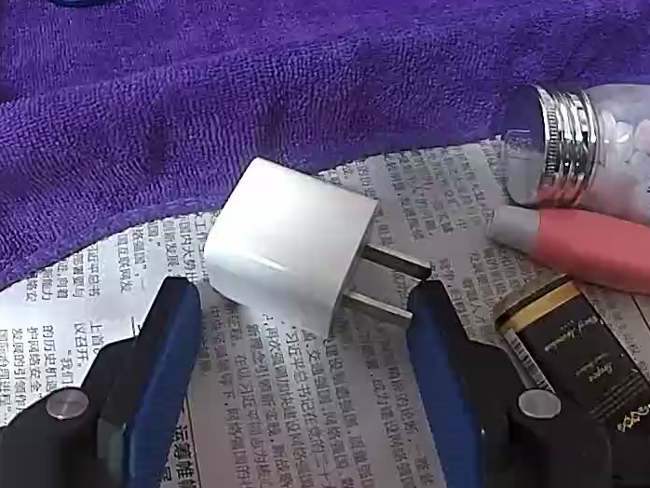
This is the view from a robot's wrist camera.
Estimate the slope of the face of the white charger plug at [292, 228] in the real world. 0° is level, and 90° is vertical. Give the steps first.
Normal (right, down, forward): (0.03, -0.35, -0.94)
Up: (0.06, -0.47, -0.88)
Result: 8 degrees
